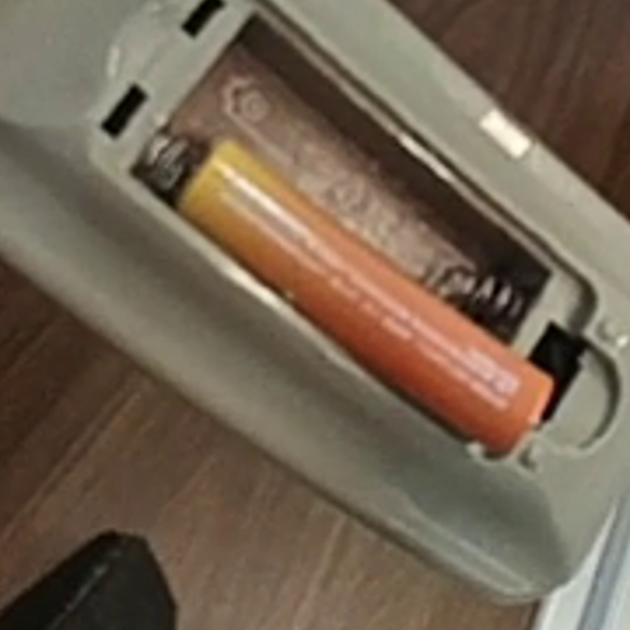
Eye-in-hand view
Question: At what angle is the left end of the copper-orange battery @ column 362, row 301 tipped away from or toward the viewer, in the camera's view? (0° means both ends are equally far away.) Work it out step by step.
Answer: Ends: left column 198, row 165; right column 531, row 431
Axis, right to left (right, down, forward): x=-0.77, y=-0.62, z=-0.14
Result: 10 degrees toward

